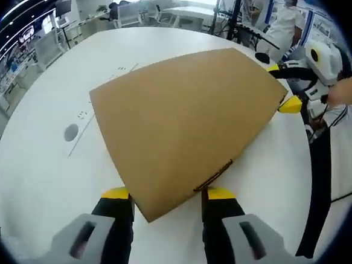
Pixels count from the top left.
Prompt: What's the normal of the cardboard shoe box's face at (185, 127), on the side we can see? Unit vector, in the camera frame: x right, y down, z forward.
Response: [0.10, -0.46, -0.88]

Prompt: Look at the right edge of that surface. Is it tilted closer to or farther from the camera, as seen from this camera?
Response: farther from the camera

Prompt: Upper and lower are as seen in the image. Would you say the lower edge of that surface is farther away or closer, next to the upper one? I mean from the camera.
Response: closer

